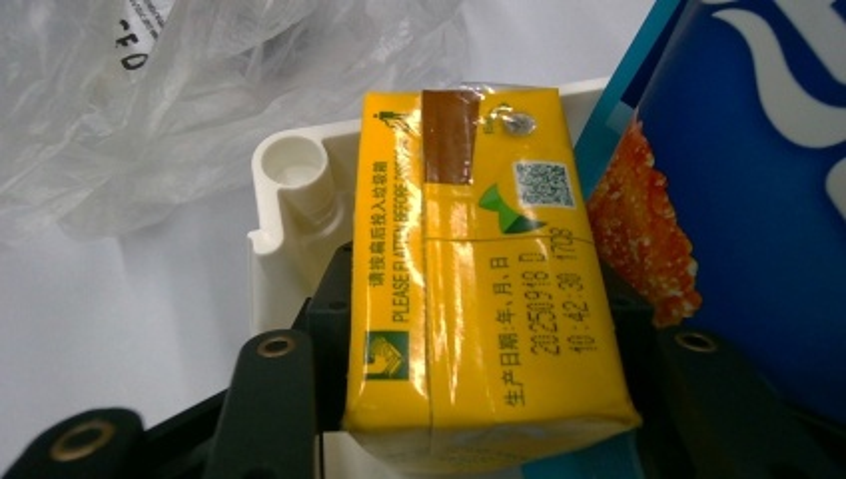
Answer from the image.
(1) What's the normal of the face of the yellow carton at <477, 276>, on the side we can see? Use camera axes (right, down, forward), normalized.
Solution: x=-0.05, y=-0.43, z=-0.90
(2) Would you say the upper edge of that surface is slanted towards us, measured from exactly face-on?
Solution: No
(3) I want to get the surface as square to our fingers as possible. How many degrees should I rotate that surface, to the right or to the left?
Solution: Turn it 4 degrees right
